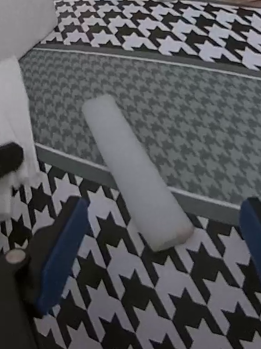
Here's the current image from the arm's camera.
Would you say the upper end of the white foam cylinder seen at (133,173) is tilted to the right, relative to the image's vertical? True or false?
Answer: False.
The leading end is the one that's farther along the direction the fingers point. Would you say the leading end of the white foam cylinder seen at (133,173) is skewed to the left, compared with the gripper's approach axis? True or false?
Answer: True.
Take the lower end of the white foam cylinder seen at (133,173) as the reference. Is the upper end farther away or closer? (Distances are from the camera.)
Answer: Farther away.
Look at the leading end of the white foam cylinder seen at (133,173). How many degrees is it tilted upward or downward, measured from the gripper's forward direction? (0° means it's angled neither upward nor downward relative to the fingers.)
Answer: 30° up.
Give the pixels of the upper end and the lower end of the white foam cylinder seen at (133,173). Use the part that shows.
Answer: (94,97) and (175,247)
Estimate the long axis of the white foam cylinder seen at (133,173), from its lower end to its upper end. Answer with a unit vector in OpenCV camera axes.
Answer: (-0.38, -0.73, 0.57)
